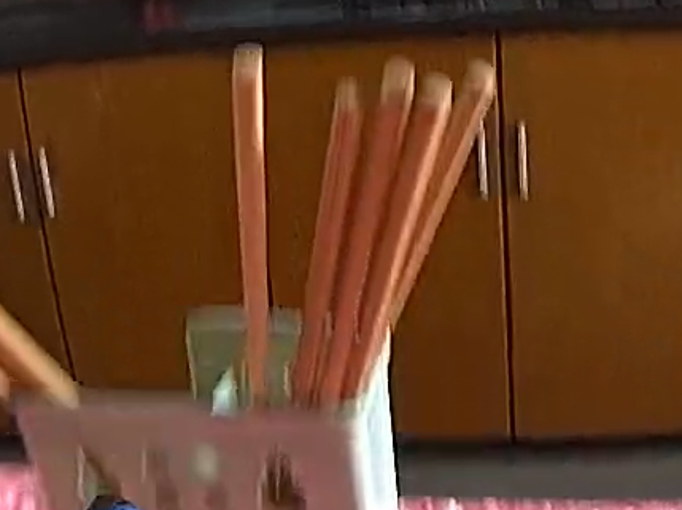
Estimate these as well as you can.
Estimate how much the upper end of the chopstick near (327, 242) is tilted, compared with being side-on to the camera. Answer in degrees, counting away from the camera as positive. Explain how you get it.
Ends: upper (354, 80); lower (303, 404)
Axis, lower to upper (right, down, forward): x=0.12, y=-0.71, z=-0.69
Result: -45
